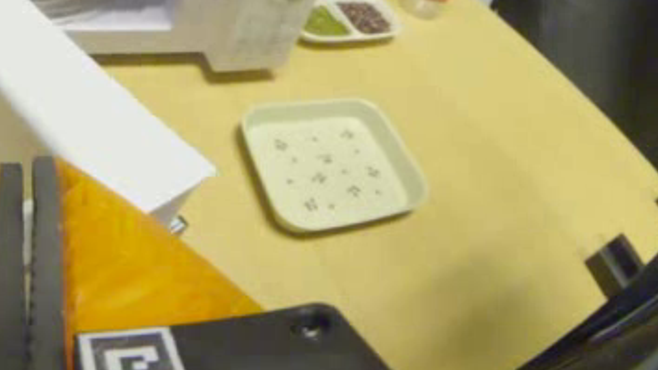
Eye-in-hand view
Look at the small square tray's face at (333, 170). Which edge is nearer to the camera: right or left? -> the left edge
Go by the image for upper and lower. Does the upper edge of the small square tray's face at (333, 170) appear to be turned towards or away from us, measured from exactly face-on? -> away from us
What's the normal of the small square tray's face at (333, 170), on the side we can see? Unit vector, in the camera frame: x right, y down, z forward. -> x=0.41, y=-0.58, z=-0.70
